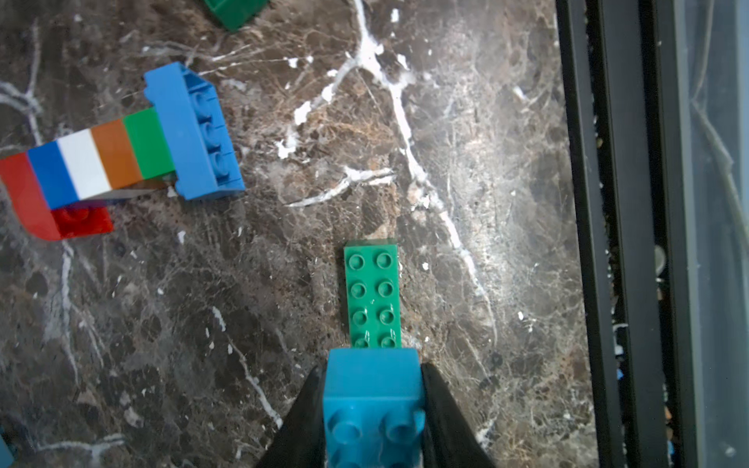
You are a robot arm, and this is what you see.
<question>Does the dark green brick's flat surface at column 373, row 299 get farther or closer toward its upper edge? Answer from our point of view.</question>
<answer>closer</answer>
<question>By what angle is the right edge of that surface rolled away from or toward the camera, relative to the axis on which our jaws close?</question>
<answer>2° toward</answer>
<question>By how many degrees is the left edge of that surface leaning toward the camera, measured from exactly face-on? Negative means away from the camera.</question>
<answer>-1</answer>
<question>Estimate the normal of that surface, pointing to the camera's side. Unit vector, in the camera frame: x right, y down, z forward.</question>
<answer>(0.00, 0.14, -0.99)</answer>
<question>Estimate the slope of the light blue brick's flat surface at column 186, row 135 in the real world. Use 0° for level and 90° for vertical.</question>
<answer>1°</answer>
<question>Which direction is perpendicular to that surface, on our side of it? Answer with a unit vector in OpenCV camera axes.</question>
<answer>(0.01, 0.16, -0.99)</answer>
